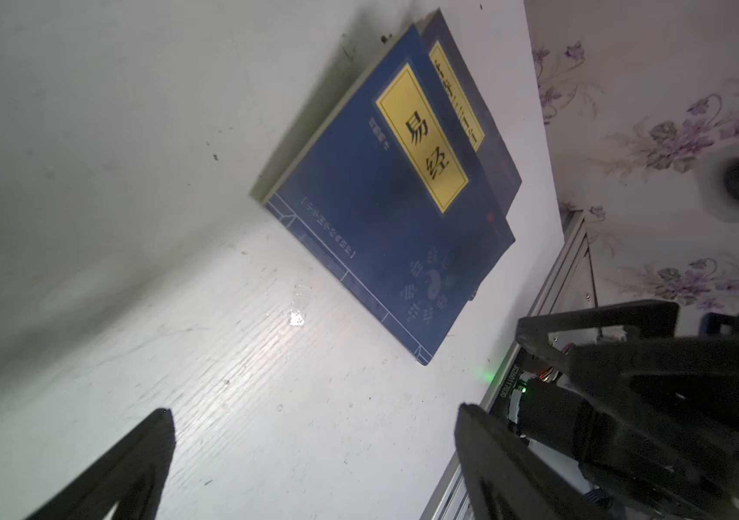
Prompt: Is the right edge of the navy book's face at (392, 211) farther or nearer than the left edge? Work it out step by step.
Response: Normal (right, down, forward): x=0.64, y=0.17, z=-0.75
Result: Farther

